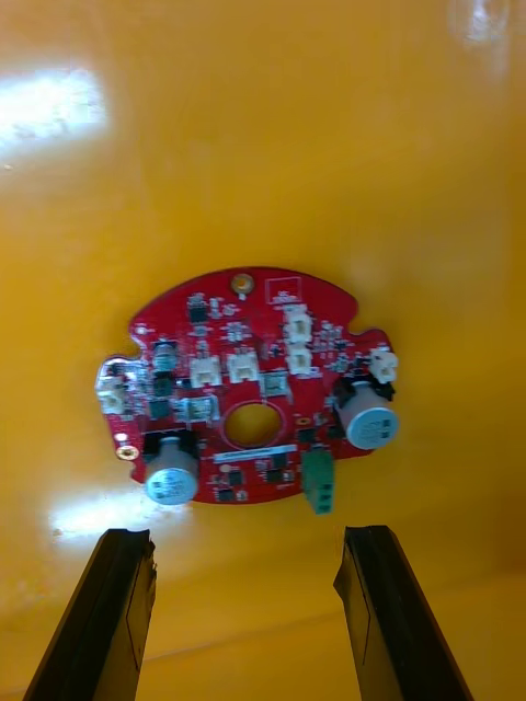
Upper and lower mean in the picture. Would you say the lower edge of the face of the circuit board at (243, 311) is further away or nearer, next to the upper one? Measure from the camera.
further away
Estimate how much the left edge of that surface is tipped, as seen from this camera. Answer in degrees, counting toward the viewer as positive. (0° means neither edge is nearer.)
5
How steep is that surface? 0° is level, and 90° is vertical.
8 deg
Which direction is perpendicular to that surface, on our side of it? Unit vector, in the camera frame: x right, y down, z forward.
x=0.13, y=0.48, z=-0.87
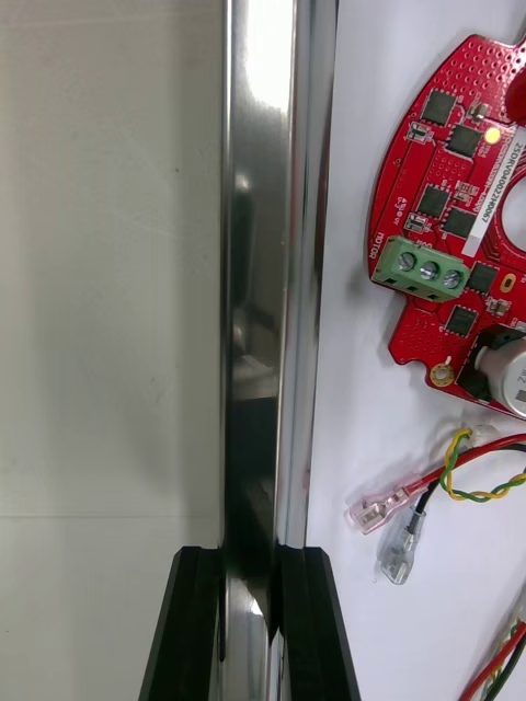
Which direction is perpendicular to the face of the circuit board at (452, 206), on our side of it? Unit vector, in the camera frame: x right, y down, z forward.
x=-0.06, y=0.23, z=-0.97
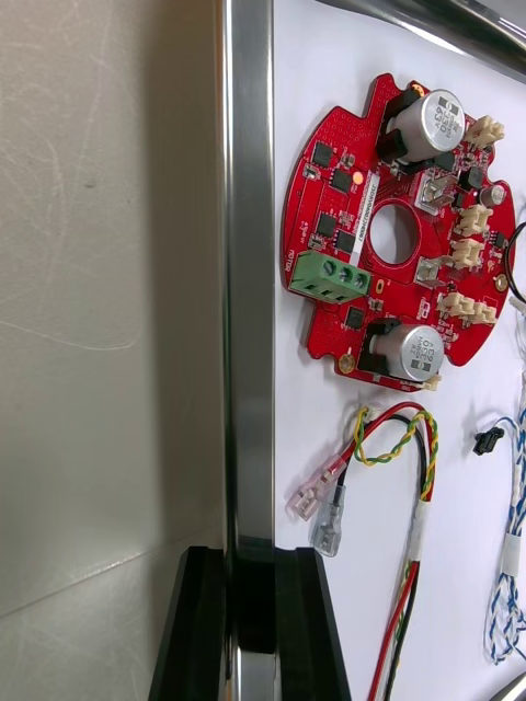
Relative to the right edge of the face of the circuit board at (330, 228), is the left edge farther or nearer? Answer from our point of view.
nearer
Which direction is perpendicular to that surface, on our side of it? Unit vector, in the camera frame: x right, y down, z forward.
x=0.40, y=0.14, z=-0.91
